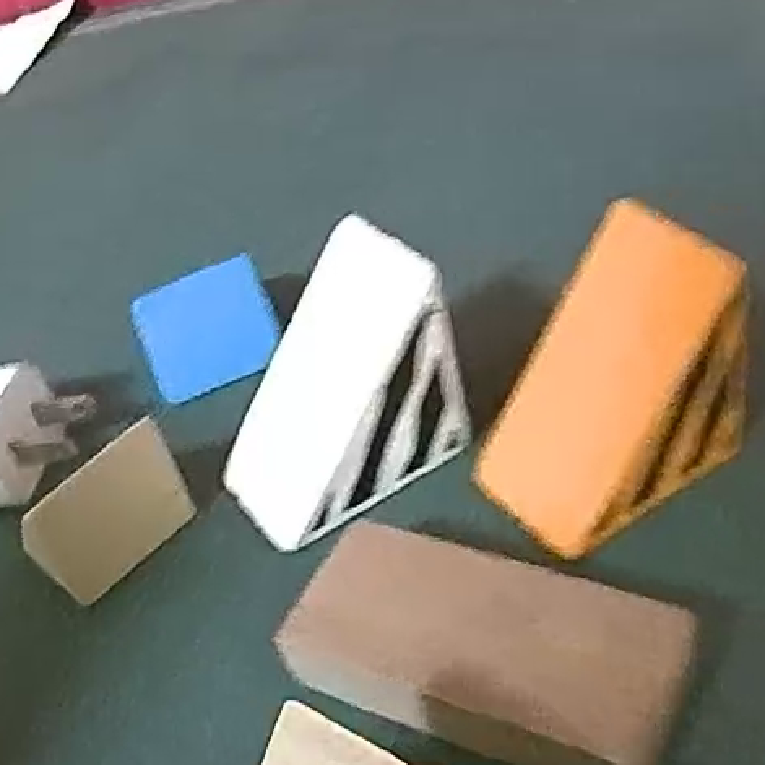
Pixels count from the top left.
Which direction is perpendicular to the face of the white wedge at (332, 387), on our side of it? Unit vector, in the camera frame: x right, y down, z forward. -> (-0.69, -0.17, -0.71)
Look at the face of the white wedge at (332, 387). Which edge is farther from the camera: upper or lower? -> the upper edge
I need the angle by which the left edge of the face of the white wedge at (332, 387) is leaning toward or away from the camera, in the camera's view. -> 47° away from the camera
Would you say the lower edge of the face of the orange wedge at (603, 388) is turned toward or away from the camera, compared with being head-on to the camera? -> toward the camera
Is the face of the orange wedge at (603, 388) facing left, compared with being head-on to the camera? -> yes
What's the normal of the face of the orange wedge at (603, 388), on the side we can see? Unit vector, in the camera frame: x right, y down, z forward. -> (-0.73, -0.17, -0.66)
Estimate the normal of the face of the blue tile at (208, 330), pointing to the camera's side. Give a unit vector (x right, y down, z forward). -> (0.06, -0.06, -1.00)
